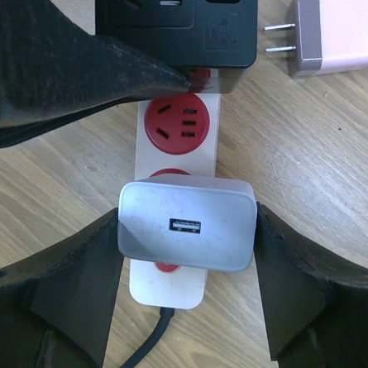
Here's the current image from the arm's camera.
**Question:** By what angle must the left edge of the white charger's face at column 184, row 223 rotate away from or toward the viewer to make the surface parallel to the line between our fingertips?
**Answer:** Turn it 4 degrees toward the viewer.

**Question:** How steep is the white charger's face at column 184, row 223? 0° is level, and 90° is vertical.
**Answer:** 5 degrees.

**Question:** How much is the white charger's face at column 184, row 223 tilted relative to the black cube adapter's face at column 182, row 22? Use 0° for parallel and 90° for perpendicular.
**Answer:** 7 degrees.

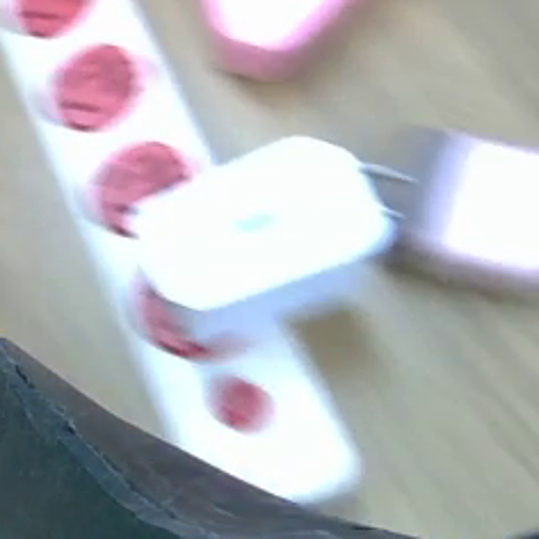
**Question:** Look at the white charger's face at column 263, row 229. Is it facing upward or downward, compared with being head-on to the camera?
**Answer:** Upward.

